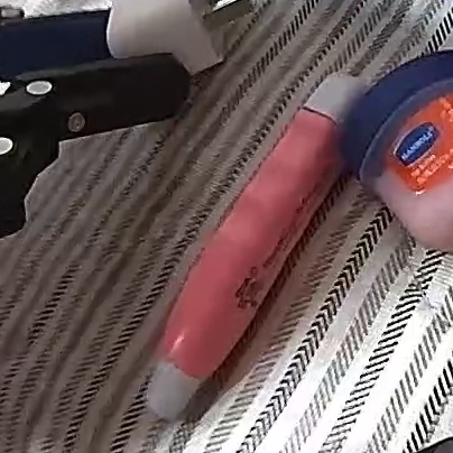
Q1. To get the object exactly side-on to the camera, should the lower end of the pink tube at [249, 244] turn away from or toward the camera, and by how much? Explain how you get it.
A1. Ends: lower [156, 416]; upper [358, 79]
Axis, upper to lower (right, down, forward): x=-0.55, y=0.83, z=-0.11
Result: Turn it away from the camera by 7 deg.

